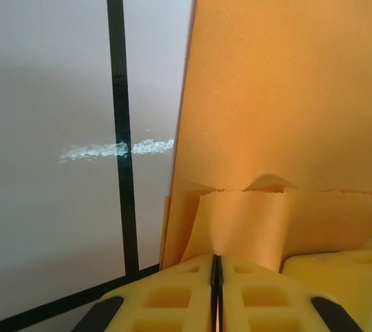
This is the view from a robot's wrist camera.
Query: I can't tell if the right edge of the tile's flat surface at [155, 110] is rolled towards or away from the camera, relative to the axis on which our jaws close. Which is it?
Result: Away
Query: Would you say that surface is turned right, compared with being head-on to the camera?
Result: Yes
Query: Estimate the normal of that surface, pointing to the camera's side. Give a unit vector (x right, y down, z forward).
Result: (0.53, 0.12, -0.84)
